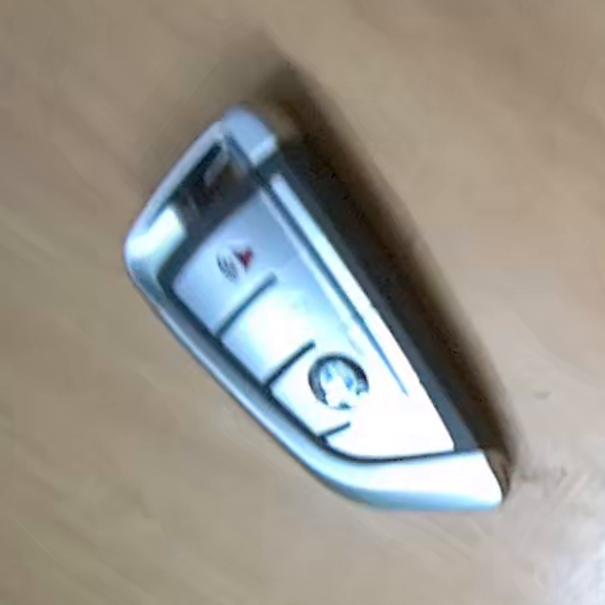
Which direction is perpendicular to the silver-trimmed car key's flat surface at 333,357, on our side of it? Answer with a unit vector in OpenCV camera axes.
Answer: [-0.36, 0.28, -0.89]
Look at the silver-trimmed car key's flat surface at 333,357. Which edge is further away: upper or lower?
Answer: Lower
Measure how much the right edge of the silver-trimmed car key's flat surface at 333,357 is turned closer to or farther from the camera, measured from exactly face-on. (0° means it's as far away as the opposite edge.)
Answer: Closer by 21°
